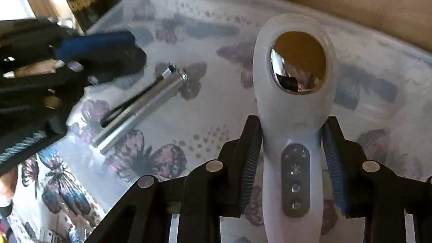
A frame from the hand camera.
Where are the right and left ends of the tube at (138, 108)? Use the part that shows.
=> (184, 70) and (94, 148)
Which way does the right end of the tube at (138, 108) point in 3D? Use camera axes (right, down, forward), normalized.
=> (0.68, -0.67, 0.30)
